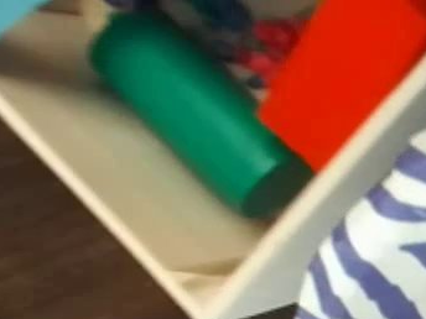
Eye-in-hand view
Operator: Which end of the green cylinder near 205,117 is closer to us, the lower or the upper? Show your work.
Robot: Ends: upper 114,16; lower 284,206
Axis, lower to upper (right, down, forward): x=-0.57, y=-0.72, z=0.39
Result: lower
